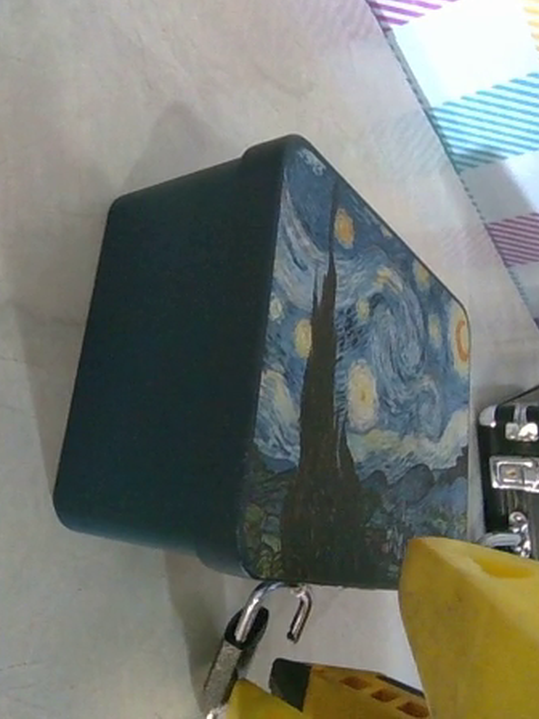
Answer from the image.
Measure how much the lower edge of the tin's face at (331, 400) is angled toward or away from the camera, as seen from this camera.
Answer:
Toward by 2°
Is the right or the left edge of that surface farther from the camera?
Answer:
Right
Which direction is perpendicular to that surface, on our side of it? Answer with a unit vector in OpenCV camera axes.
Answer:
(0.84, -0.05, -0.54)
